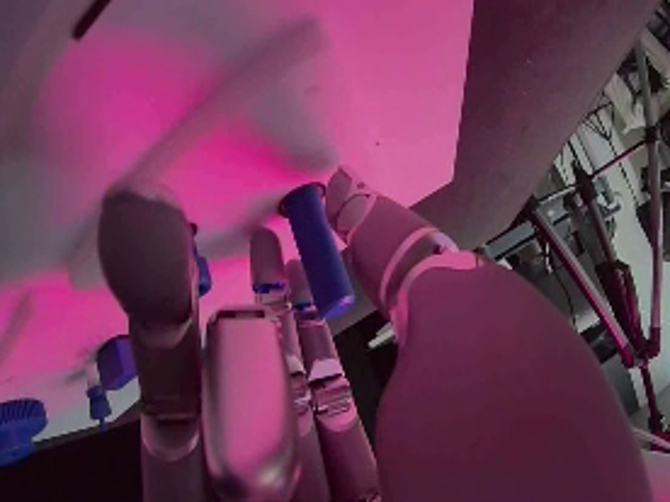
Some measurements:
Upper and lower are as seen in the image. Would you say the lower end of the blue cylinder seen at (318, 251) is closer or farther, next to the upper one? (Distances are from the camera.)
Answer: closer
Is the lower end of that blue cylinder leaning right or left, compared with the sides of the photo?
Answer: right
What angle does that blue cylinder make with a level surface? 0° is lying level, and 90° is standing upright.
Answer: 86°
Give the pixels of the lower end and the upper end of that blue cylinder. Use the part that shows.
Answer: (338, 312) and (298, 189)
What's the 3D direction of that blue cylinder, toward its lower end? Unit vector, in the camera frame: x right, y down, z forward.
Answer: [0.37, 0.87, -0.32]
